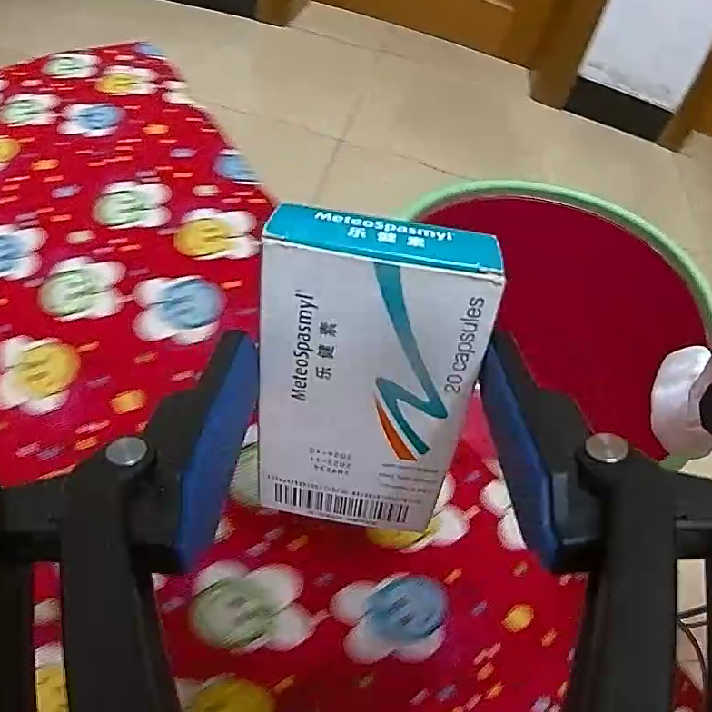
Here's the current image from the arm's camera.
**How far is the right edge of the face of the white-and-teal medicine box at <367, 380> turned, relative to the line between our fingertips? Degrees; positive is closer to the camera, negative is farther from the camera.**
7

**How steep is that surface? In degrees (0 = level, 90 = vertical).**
71 deg

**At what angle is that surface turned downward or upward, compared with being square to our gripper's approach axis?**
6 deg downward

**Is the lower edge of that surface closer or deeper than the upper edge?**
Deeper

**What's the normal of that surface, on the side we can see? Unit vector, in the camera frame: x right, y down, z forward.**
[-0.14, 0.60, -0.79]

